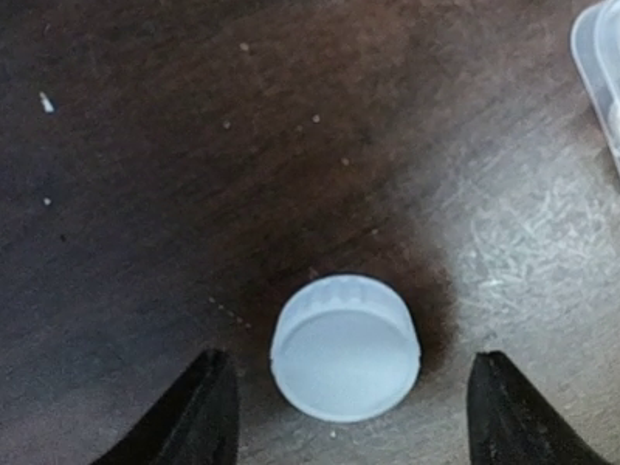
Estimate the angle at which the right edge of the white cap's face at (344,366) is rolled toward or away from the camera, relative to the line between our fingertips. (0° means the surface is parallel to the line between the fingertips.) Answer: away by 2°
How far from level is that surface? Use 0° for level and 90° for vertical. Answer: 1°
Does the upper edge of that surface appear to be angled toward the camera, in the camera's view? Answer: yes
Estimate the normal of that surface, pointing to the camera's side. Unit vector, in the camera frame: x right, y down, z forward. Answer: x=-0.06, y=0.30, z=-0.95
